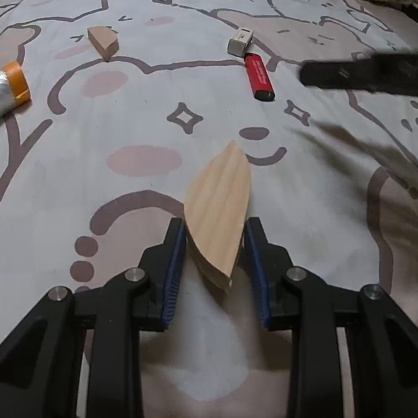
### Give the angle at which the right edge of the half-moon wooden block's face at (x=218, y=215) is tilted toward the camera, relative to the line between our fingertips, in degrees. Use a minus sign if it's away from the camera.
-4

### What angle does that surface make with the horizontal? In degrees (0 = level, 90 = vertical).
2°

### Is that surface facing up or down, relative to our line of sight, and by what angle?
Up by 29°

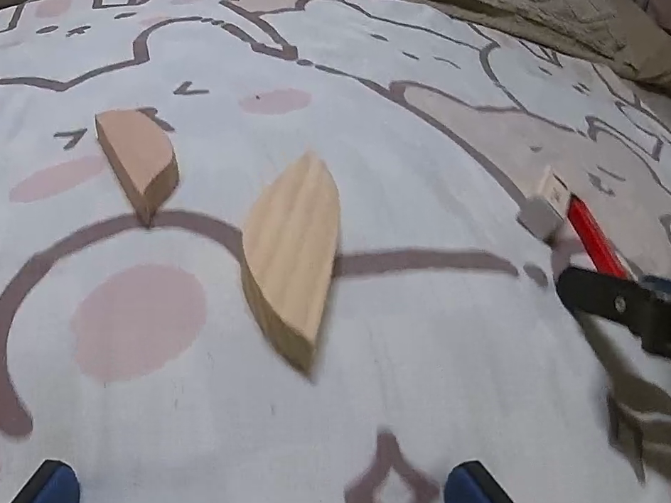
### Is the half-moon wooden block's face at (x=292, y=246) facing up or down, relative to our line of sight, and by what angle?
Up by 47°

